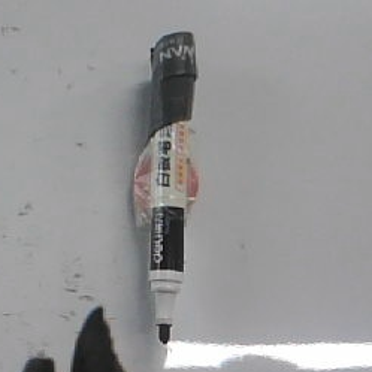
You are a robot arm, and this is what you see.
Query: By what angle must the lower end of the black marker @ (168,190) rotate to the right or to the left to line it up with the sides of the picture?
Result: turn it right by 1 degree
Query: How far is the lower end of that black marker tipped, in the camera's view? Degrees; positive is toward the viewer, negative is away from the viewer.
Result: 15
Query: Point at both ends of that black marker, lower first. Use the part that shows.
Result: (165,342) and (172,32)
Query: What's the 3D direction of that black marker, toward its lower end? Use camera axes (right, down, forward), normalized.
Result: x=-0.01, y=0.97, z=-0.26
